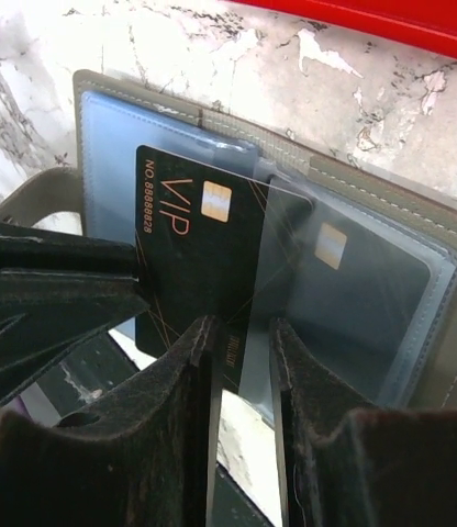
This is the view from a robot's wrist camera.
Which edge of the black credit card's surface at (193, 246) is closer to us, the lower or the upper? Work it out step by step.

Normal (right, down, forward): x=-0.50, y=0.41, z=-0.76
Result: upper

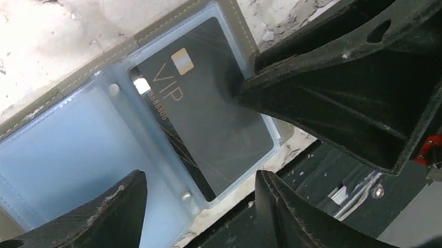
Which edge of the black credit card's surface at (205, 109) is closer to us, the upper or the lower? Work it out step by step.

Normal (right, down, forward): x=0.54, y=0.19, z=-0.82
Result: upper

